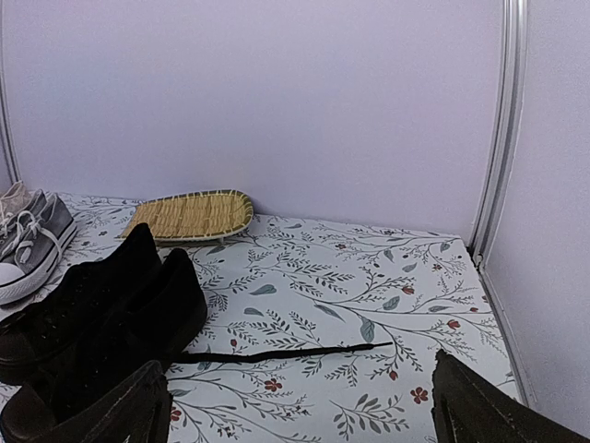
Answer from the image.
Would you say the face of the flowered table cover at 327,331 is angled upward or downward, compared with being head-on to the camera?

Upward

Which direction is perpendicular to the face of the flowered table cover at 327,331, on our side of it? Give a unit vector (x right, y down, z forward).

(0.00, -0.90, -0.44)

